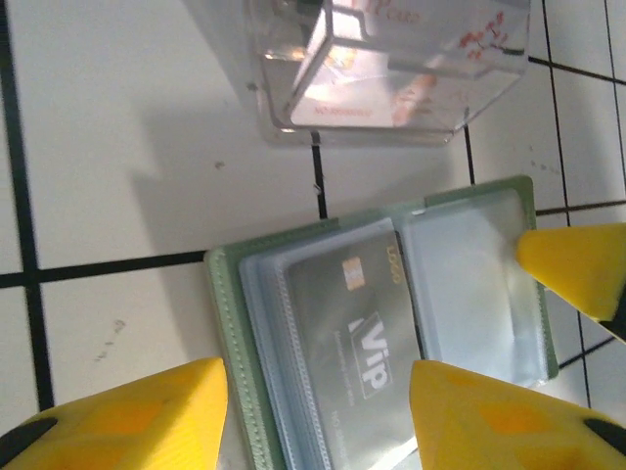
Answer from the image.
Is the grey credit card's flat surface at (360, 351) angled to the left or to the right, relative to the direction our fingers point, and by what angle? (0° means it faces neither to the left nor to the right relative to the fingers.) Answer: right by 34°
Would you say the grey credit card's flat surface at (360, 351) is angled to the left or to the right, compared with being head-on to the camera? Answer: right
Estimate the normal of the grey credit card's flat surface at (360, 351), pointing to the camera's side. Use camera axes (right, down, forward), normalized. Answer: (0.52, -0.02, -0.86)
